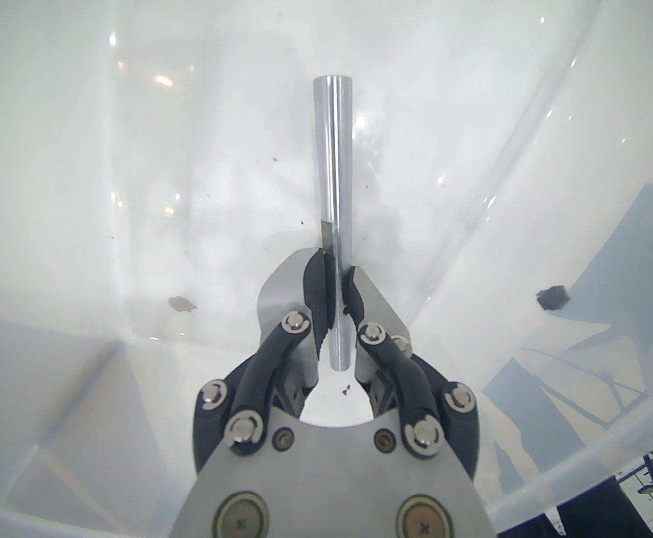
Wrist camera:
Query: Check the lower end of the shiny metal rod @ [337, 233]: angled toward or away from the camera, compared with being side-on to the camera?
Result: away
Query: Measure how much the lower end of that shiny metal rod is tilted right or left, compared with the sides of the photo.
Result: right by 2°
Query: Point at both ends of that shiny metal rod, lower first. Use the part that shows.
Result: [341, 370] and [333, 75]
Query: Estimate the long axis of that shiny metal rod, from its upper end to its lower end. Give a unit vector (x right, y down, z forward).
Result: [0.05, 0.91, 0.41]
